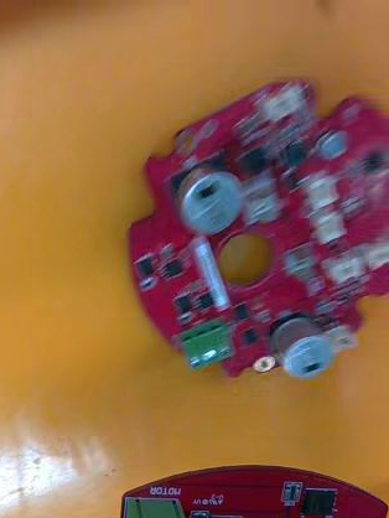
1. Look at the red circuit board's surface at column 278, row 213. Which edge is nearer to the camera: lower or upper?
Upper
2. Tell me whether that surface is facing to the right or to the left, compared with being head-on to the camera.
Right
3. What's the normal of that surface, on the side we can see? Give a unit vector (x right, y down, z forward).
(0.15, 0.34, -0.93)
